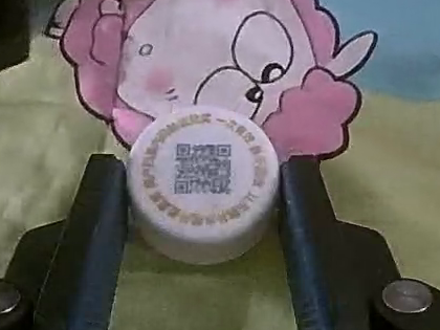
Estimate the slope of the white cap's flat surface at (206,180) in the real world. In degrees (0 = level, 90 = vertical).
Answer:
5 degrees.
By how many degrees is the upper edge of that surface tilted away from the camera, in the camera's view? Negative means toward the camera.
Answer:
21
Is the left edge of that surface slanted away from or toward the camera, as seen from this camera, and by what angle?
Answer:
Away by 1 degree.
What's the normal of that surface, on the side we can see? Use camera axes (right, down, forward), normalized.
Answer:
[-0.01, -0.38, -0.93]
